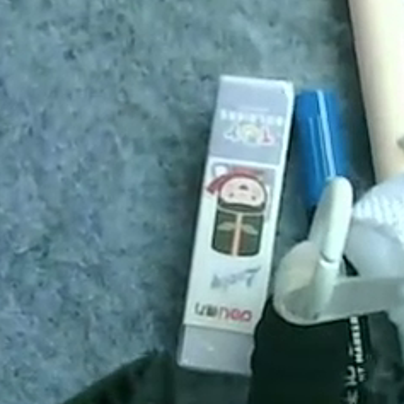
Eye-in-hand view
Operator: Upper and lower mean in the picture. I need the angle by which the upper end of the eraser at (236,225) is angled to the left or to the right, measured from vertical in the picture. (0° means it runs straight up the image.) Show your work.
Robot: Ends: upper (256,76); lower (215,372)
Result: right by 8 deg
